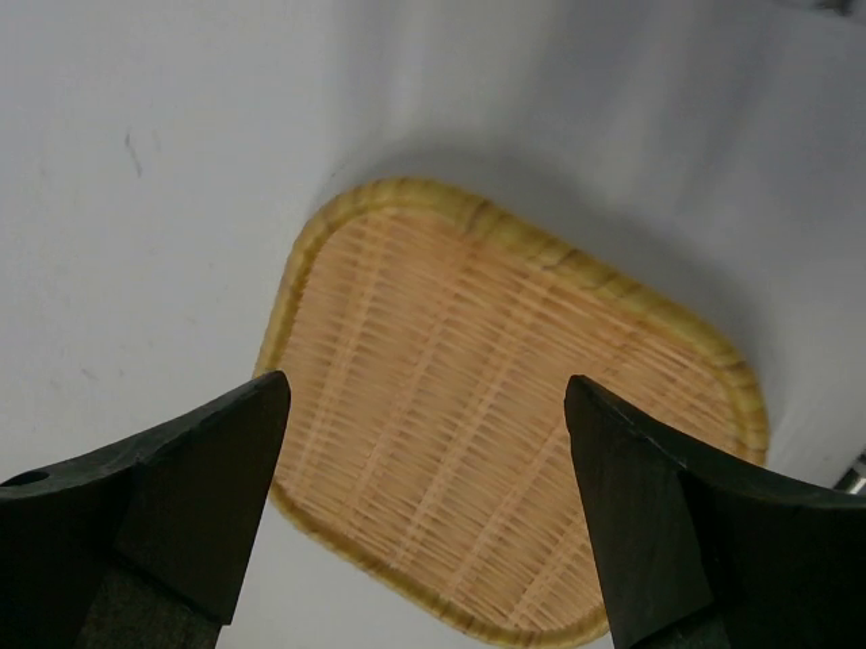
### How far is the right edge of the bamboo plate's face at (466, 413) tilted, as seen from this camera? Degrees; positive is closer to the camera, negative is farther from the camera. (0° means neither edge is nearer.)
19

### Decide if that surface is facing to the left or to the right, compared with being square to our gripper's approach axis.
to the left

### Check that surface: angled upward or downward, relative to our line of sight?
downward

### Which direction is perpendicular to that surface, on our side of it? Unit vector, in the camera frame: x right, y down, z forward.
(-0.33, 0.35, -0.87)

